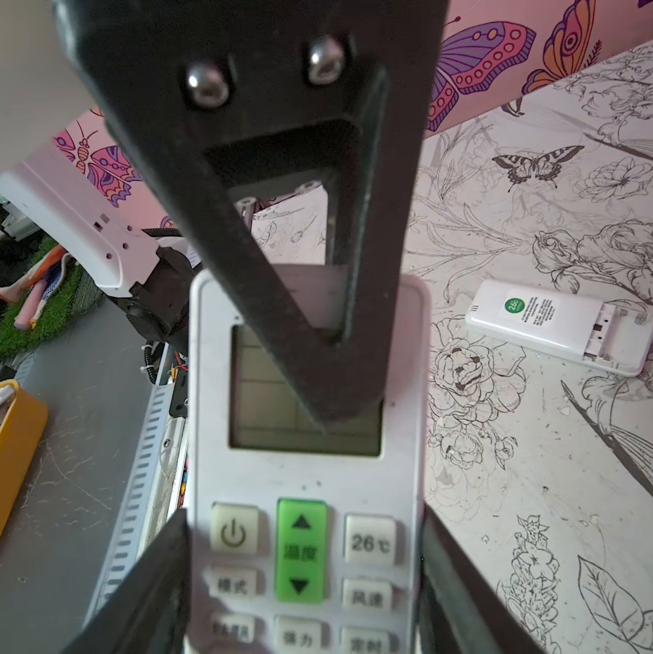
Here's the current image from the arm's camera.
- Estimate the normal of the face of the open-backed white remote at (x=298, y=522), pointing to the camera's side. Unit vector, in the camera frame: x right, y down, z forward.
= (0.03, 0.03, -1.00)
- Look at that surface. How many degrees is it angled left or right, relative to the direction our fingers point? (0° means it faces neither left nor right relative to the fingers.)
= 4 deg left.
